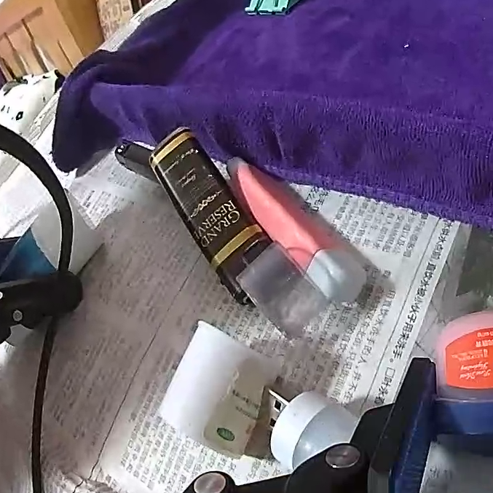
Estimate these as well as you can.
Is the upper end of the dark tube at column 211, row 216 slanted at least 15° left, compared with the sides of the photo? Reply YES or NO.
YES
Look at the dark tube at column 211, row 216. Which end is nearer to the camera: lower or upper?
Lower.
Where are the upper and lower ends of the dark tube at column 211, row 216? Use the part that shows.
column 163, row 138 and column 264, row 291
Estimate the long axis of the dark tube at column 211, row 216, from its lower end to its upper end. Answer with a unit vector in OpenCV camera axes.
(-0.55, -0.71, 0.44)
